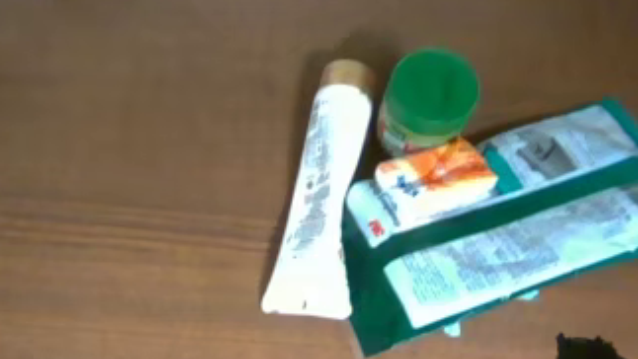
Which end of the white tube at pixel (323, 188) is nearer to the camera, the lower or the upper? lower
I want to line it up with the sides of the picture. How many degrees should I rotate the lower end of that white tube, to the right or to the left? turn it right by 11 deg
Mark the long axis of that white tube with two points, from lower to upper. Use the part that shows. (297, 319) and (348, 60)
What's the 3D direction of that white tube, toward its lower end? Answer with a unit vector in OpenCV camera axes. [-0.19, 0.93, -0.31]
